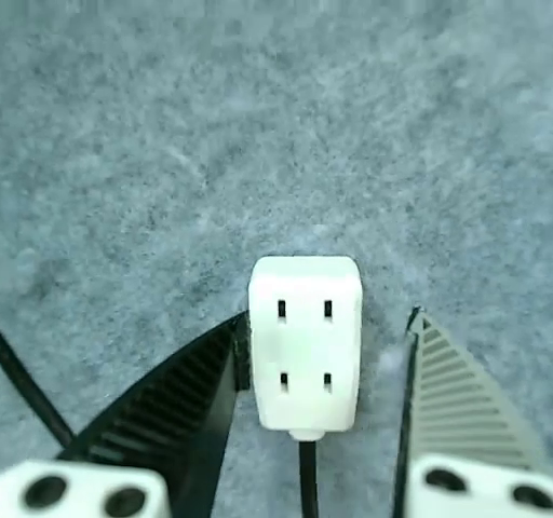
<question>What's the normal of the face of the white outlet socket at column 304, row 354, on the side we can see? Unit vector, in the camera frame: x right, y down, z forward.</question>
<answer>x=-0.05, y=0.34, z=-0.94</answer>
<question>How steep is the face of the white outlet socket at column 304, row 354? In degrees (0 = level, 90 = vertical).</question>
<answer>2 deg</answer>
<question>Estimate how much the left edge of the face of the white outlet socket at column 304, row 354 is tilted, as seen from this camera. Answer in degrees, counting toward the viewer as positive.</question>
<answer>0</answer>
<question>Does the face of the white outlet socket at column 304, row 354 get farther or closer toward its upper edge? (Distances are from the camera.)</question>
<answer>Closer</answer>
